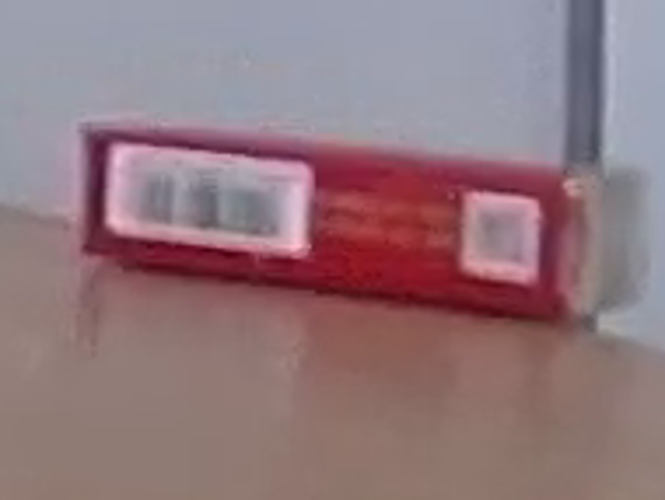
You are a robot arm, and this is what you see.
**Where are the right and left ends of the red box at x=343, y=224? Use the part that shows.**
x=608, y=264 and x=75, y=190

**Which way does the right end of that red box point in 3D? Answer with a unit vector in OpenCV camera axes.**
x=0.93, y=0.11, z=-0.36

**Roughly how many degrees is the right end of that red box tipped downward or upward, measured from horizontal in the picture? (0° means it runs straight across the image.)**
8° downward

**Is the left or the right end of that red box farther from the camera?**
the left end

